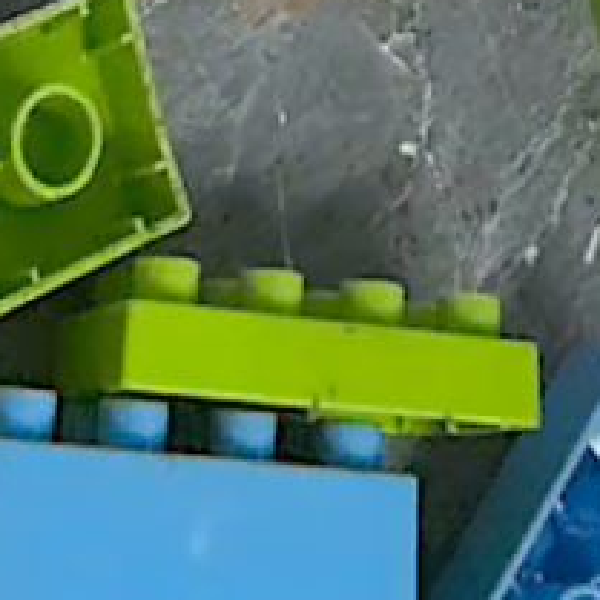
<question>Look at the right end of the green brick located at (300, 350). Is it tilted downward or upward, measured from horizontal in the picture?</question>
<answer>Down.</answer>
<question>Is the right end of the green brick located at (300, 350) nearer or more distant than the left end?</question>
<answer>More distant.</answer>
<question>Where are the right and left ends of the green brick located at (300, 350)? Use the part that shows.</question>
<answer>(541, 388) and (62, 313)</answer>
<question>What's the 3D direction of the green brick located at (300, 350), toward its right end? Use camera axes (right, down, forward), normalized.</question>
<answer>[0.92, 0.12, 0.37]</answer>
